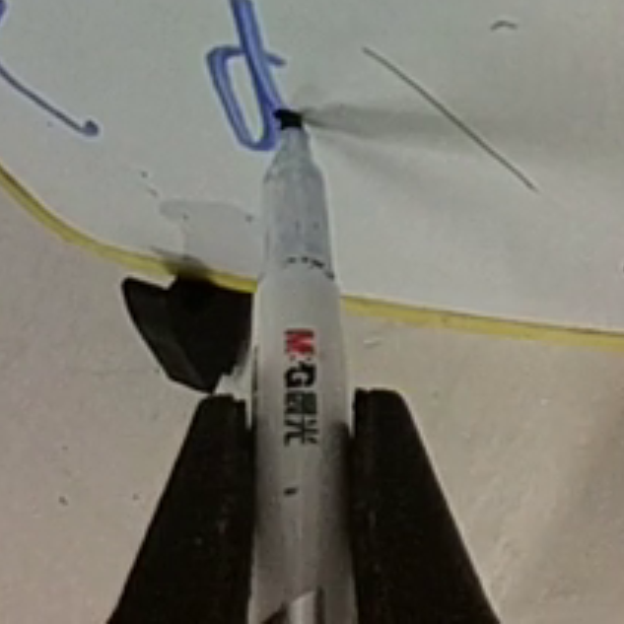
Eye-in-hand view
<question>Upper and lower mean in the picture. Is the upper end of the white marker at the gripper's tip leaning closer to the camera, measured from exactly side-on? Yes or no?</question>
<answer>No.</answer>
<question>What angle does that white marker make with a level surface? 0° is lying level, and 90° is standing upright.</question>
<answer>30 degrees.</answer>
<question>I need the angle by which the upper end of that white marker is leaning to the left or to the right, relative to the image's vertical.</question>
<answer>2 degrees left.</answer>
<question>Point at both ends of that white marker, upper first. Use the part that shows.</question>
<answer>x=291, y=113 and x=308, y=623</answer>
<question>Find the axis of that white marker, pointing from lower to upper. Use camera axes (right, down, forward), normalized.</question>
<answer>x=-0.03, y=-0.72, z=0.70</answer>
